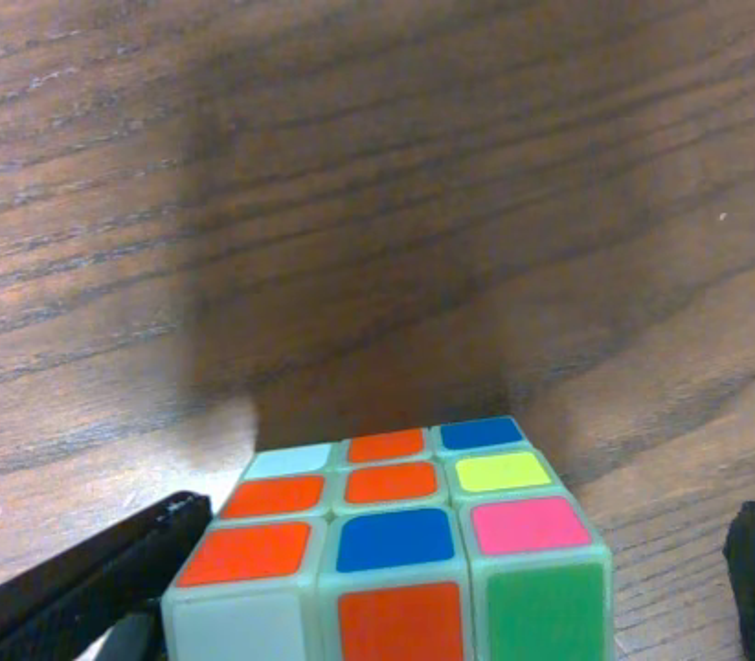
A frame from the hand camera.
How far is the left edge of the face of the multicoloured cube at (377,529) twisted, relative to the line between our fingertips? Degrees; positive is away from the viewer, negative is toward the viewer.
5
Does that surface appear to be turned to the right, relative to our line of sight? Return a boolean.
False
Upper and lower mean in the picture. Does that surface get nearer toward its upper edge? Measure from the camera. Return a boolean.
False
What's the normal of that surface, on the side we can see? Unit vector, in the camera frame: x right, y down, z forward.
(-0.11, -0.98, -0.14)
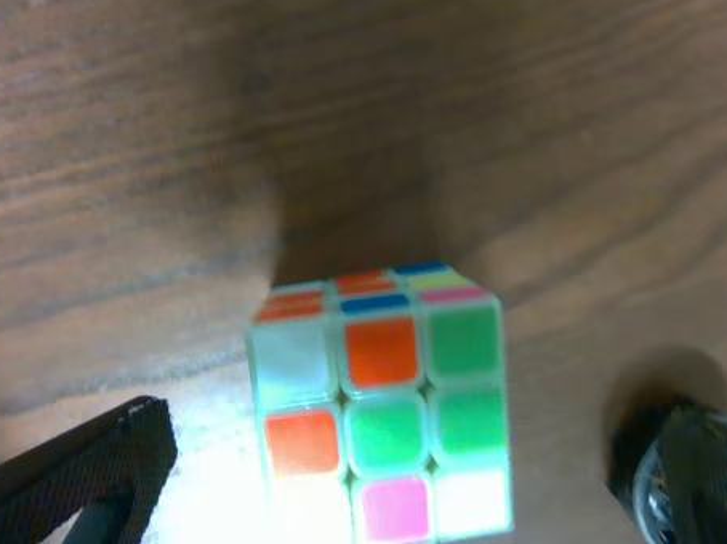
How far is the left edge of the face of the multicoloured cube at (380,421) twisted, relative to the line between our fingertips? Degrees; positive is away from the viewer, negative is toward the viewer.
-8
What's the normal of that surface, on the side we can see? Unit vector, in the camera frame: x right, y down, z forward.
(0.04, 0.13, -0.99)
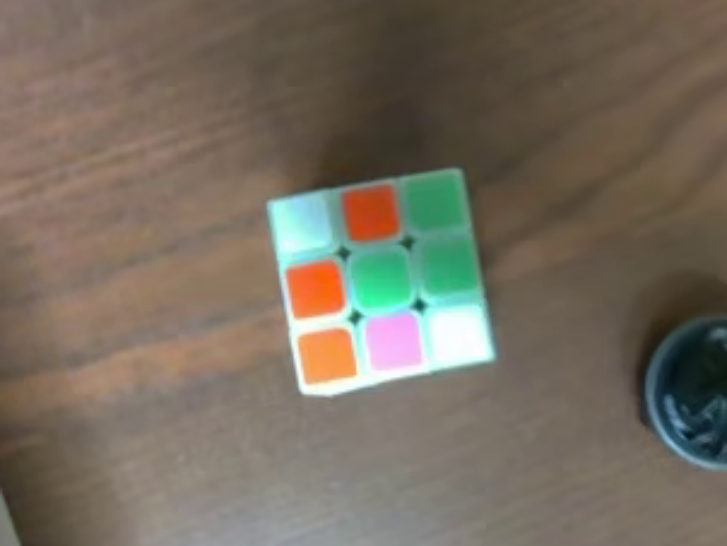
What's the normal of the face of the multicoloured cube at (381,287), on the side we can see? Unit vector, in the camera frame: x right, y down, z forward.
(-0.07, -0.14, -0.99)
